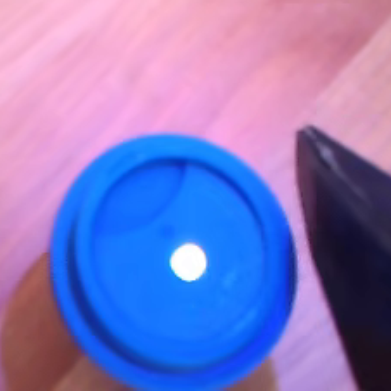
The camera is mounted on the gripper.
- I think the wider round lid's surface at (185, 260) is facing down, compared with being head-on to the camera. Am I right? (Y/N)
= N
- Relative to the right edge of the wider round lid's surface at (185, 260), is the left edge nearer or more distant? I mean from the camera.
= Nearer
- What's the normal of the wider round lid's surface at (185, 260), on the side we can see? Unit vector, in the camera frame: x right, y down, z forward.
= [0.19, -0.31, -0.93]
